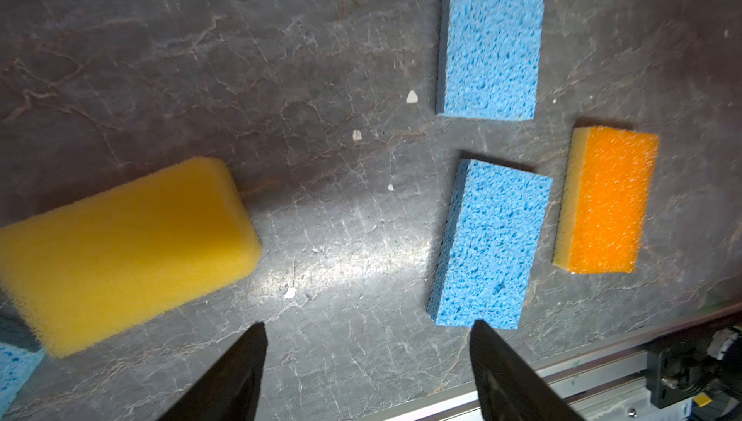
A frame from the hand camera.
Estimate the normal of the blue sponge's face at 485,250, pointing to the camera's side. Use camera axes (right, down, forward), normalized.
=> (0.23, 0.20, -0.95)
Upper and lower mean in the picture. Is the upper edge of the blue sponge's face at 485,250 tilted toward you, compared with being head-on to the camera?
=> Yes
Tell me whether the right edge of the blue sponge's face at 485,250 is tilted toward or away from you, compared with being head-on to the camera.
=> Away
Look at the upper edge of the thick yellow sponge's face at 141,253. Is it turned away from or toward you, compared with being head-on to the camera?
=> Toward
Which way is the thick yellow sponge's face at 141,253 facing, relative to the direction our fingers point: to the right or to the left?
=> Right
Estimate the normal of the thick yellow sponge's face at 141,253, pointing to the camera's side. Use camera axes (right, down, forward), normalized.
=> (0.23, 0.20, -0.95)
